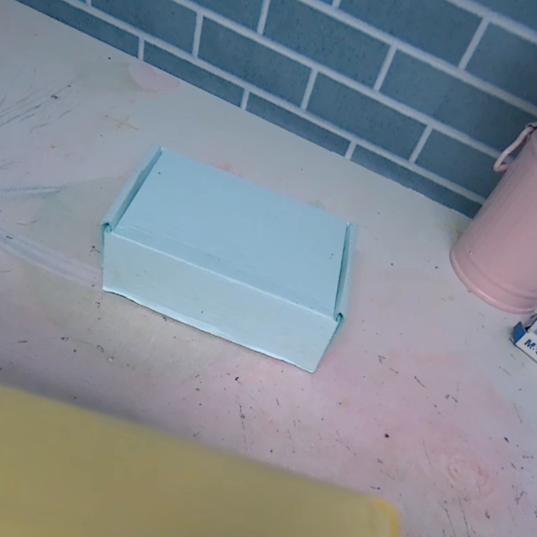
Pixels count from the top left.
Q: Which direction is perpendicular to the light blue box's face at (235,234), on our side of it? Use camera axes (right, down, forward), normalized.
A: x=0.29, y=-0.75, z=-0.60
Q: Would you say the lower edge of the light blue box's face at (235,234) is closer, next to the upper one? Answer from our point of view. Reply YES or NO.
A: YES
